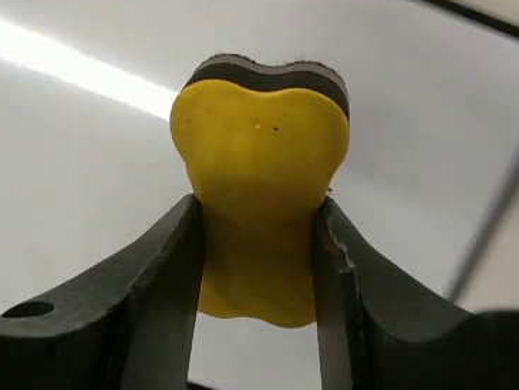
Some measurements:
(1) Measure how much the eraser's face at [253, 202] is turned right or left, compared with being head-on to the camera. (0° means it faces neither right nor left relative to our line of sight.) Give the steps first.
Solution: Normal (right, down, forward): [-0.05, 0.60, -0.80]
Result: 4 degrees left
